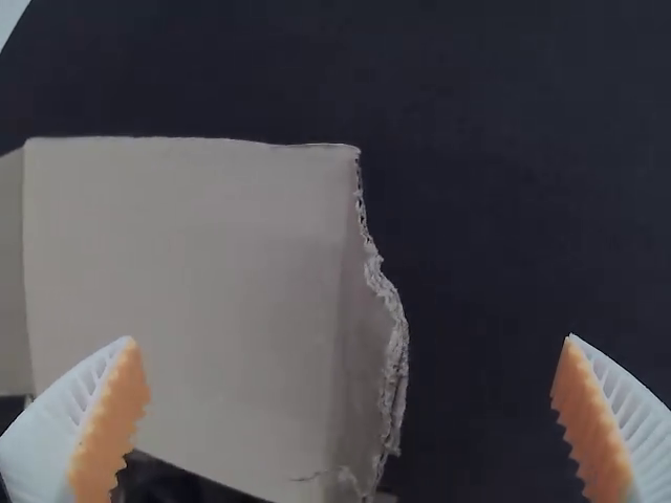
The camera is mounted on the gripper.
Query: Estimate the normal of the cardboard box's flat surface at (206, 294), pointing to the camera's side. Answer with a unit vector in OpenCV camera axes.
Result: x=-0.37, y=0.12, z=-0.92
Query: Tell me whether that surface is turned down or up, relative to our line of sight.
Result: down
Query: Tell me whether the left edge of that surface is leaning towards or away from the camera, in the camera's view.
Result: away
